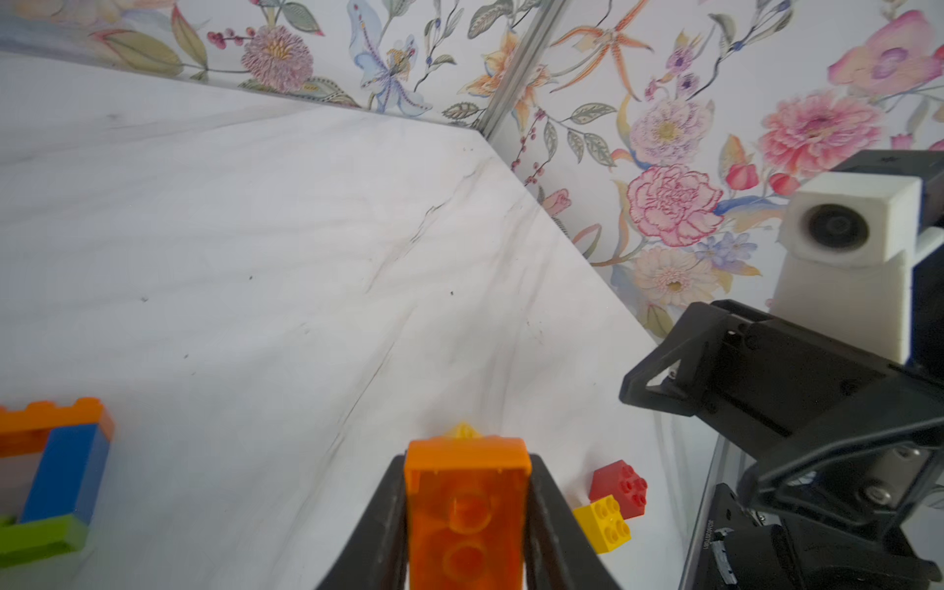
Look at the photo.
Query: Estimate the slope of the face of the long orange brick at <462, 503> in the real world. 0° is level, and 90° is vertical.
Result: 52 deg.
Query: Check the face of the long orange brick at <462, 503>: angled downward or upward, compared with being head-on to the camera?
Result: Down.
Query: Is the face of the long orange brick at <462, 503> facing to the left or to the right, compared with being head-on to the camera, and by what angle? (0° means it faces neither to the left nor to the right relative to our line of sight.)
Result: 6 deg right.
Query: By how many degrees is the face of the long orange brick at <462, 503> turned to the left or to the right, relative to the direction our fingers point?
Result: 6 deg right.
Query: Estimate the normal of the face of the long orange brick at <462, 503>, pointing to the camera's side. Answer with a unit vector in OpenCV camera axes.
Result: [0.11, 0.12, -0.99]
